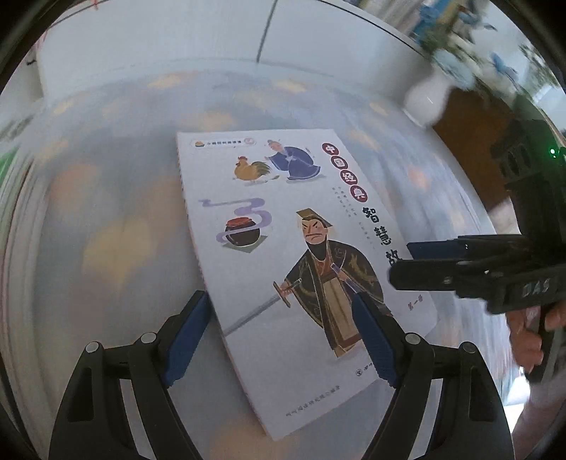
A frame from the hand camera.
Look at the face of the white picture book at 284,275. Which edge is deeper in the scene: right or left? the right edge
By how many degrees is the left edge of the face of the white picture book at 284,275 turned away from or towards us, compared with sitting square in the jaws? 15° towards us
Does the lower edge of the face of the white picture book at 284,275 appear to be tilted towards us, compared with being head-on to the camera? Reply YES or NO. YES
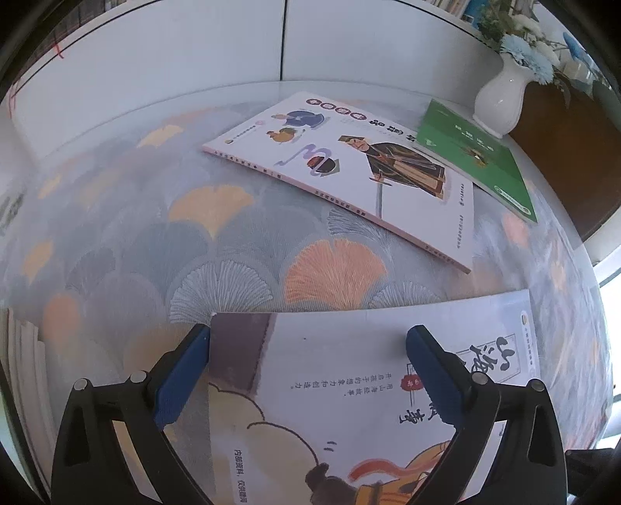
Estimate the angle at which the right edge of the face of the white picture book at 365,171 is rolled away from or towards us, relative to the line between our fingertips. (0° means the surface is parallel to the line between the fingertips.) 4° away from us
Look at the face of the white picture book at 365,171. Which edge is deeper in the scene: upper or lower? the upper edge
